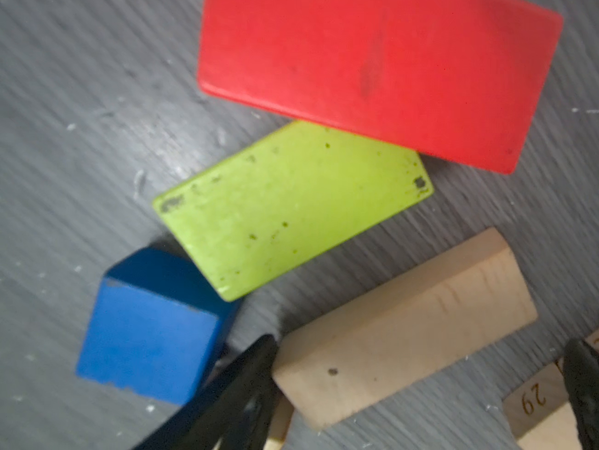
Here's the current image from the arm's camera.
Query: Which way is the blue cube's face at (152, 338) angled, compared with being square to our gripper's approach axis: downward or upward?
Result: Up.
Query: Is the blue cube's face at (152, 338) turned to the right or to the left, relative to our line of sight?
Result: Left.
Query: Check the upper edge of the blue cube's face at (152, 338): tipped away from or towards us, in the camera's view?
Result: Towards.
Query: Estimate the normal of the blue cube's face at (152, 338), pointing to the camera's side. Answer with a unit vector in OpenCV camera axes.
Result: [-0.25, 0.40, -0.88]
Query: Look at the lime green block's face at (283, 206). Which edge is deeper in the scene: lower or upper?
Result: Lower.
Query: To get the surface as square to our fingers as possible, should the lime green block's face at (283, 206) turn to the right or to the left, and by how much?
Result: Turn it left by 5 degrees.
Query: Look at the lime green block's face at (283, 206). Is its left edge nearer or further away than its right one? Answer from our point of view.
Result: Further away.
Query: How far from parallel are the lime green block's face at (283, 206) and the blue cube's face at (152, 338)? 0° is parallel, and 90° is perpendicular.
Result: 2 degrees.
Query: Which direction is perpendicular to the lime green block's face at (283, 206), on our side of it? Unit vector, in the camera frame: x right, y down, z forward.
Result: [-0.25, 0.43, -0.87]
